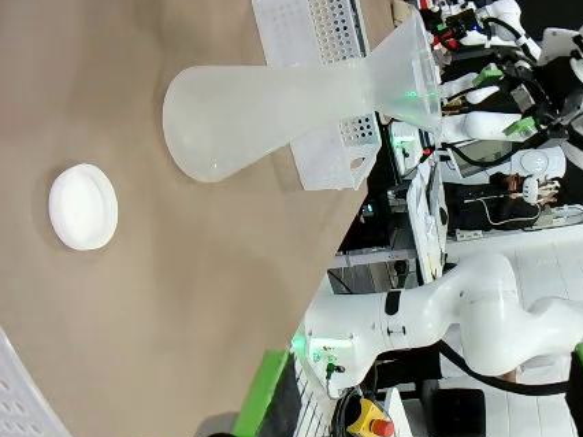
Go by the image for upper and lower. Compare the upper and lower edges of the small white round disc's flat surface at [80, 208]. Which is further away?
upper

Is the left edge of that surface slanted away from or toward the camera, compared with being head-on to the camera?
toward

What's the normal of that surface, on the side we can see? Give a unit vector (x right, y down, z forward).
[0.89, -0.11, -0.44]

